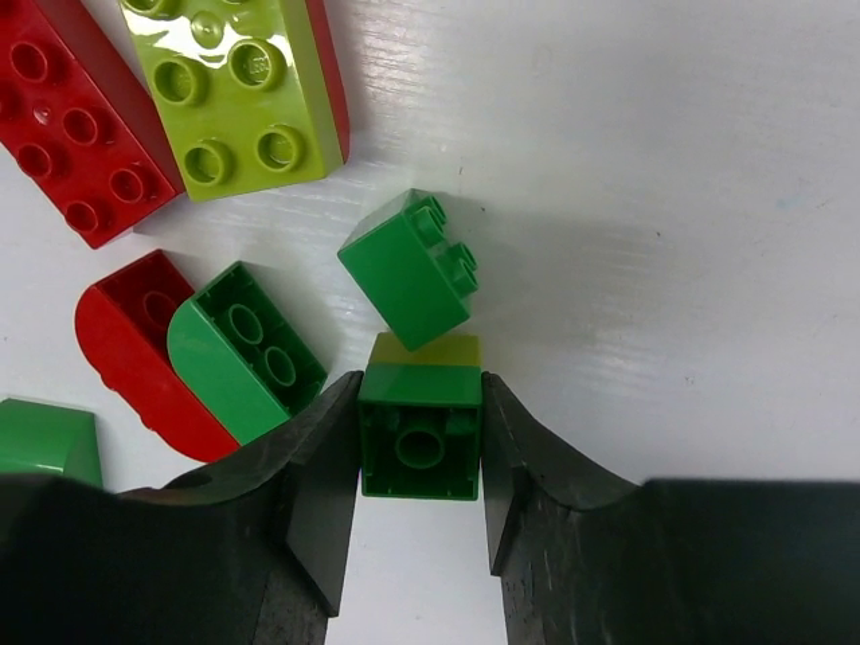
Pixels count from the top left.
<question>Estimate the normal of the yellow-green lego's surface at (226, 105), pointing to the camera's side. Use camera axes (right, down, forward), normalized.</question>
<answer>x=-0.05, y=0.43, z=-0.90</answer>
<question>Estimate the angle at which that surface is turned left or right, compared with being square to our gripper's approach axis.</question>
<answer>1° left</answer>
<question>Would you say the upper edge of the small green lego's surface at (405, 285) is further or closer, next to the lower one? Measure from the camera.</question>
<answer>closer</answer>
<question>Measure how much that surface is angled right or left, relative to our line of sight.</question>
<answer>5° left</answer>
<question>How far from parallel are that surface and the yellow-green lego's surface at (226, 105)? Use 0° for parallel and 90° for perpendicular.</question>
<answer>2°</answer>
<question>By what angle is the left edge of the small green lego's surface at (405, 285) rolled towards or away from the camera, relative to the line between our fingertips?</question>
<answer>1° away</answer>
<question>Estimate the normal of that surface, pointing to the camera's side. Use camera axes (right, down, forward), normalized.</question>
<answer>x=-0.05, y=0.40, z=-0.92</answer>
